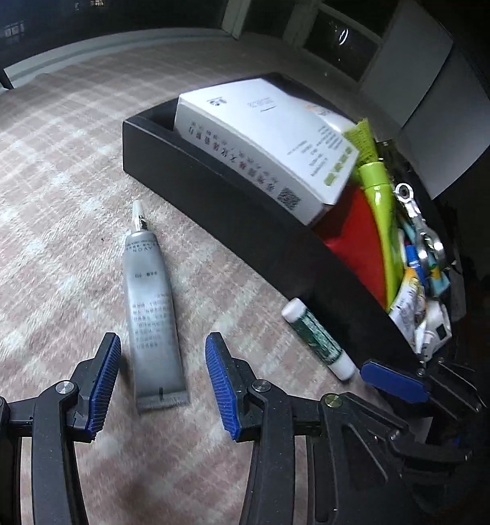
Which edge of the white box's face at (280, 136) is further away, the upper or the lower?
upper
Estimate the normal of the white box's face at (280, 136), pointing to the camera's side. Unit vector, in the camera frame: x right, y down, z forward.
[0.40, -0.41, -0.82]
